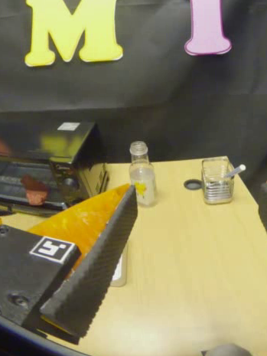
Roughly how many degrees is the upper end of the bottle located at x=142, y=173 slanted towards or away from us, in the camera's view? towards us by 21 degrees
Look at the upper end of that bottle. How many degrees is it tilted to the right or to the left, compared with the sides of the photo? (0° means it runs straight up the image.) to the left by 10 degrees
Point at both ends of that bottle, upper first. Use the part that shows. x=137, y=141 and x=148, y=206
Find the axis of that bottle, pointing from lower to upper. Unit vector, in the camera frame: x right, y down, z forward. x=-0.14, y=-0.92, z=-0.37
